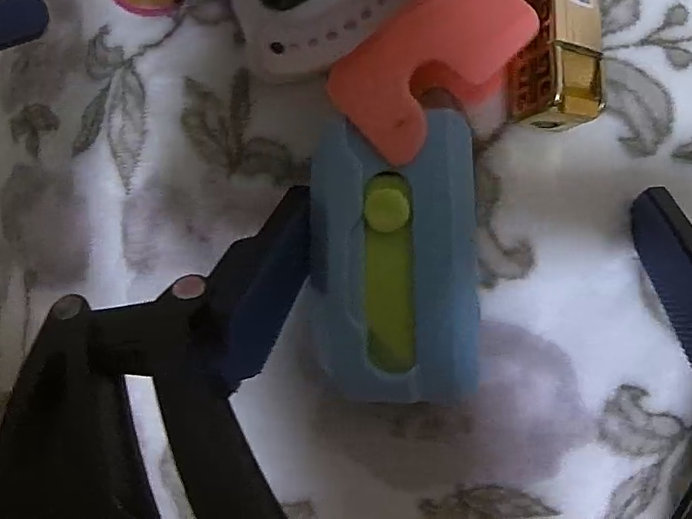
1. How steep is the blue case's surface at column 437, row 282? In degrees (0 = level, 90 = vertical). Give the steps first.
Normal (right, down, forward): x=-0.38, y=0.09, z=-0.92
Up: x=-0.28, y=0.02, z=-0.96
Result: 8°
